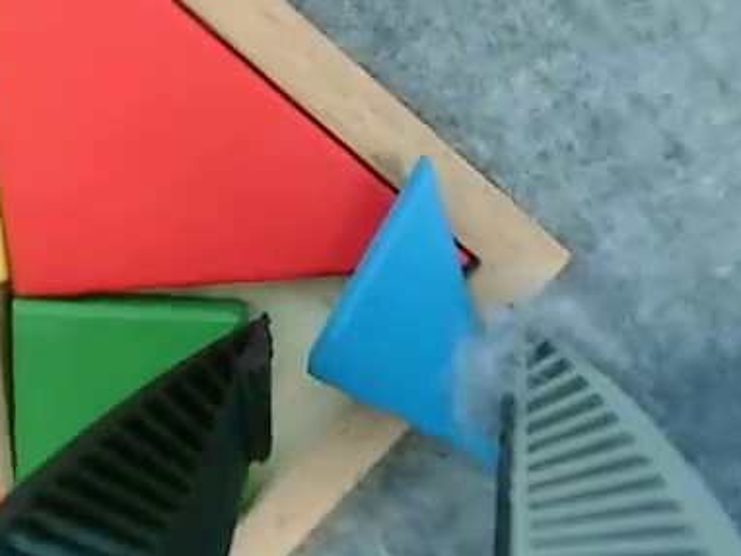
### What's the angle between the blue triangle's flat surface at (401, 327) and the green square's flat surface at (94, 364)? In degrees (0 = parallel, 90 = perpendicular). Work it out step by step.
Normal (right, down, forward): [0.35, 0.20, -0.91]
Other normal: [0.01, 0.24, -0.97]
Result: 20°

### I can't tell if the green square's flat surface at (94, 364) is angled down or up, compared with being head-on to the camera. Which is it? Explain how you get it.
Normal (right, down, forward): [0.01, 0.24, -0.97]
Result: down

